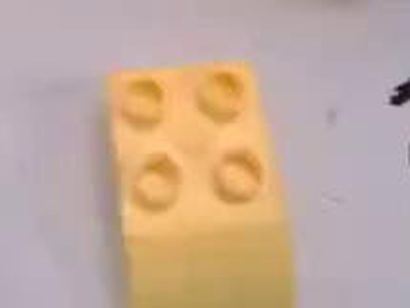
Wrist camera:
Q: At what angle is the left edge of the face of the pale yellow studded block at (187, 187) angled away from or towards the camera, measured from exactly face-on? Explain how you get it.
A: Normal (right, down, forward): [0.13, -0.27, -0.95]
Result: 6 degrees towards
